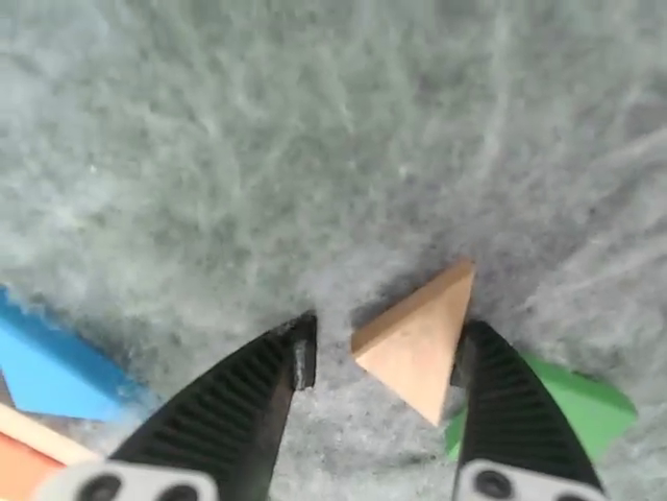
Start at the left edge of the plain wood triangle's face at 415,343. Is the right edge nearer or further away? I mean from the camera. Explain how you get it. Normal (right, down, forward): (0.08, 0.58, -0.81)
Result: Further away.
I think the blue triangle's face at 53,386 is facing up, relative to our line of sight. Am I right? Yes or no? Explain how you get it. Normal (right, down, forward): (-0.02, 0.56, -0.83)
Result: No.
